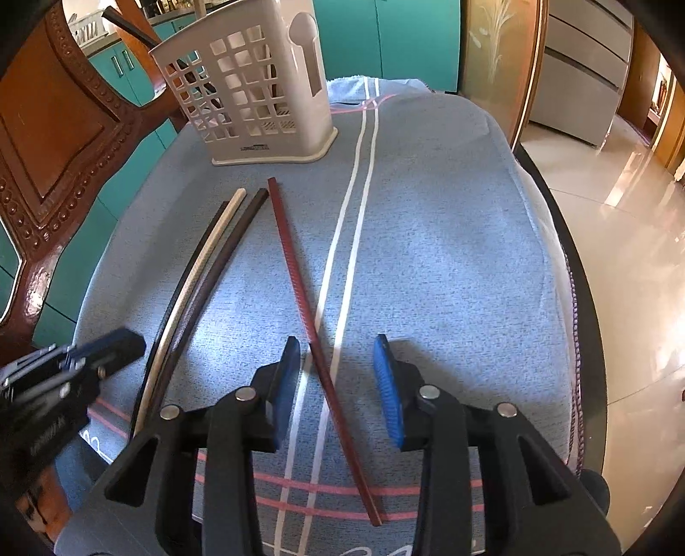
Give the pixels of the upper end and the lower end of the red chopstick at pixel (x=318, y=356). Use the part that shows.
(x=271, y=178) and (x=378, y=526)

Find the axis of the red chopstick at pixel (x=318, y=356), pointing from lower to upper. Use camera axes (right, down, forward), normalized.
(-0.31, -0.80, 0.51)

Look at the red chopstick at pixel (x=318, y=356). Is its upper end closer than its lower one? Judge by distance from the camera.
No.

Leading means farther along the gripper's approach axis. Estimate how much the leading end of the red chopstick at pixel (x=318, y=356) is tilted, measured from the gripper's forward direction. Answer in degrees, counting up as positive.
42

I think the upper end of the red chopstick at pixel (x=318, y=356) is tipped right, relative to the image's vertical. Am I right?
No.

